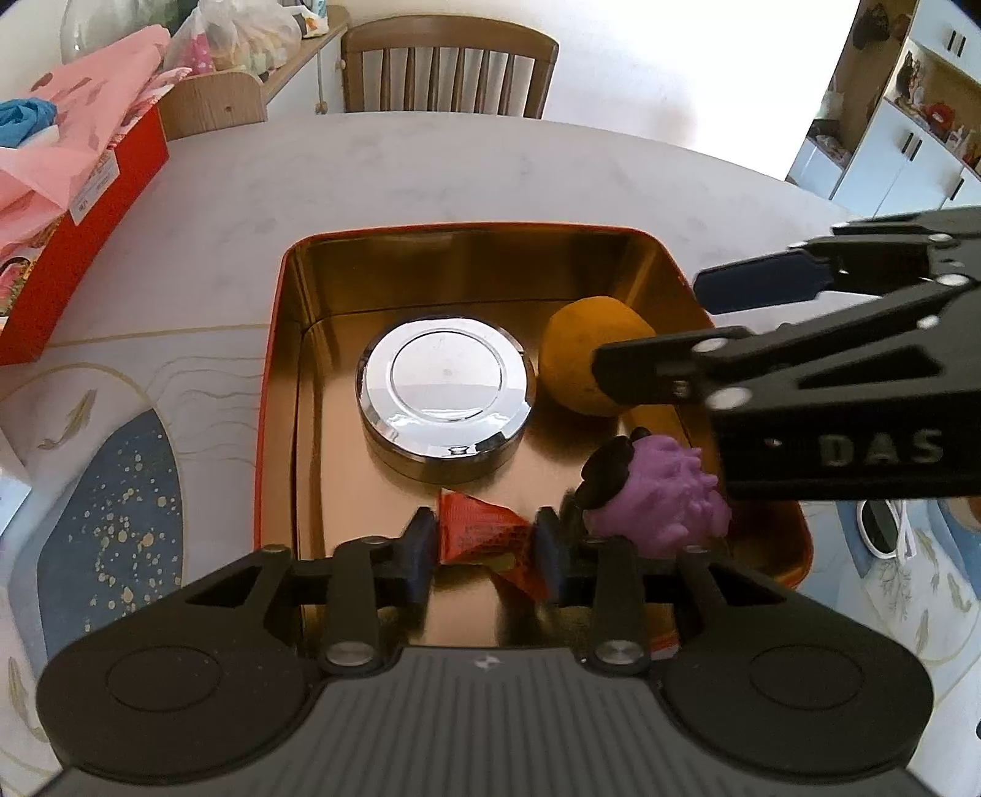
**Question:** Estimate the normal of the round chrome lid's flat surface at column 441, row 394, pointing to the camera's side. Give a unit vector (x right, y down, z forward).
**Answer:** x=0.11, y=-0.50, z=-0.86

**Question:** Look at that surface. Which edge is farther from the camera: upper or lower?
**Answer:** upper

